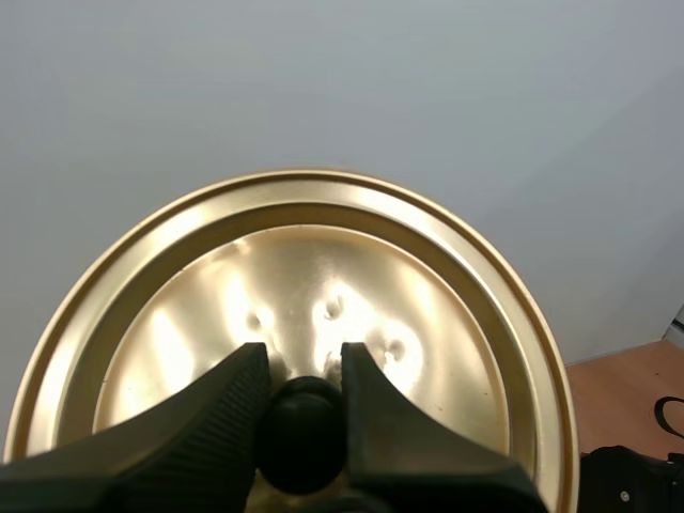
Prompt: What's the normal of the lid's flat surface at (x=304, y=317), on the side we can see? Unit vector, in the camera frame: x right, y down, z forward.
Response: x=0.04, y=-0.26, z=-0.97

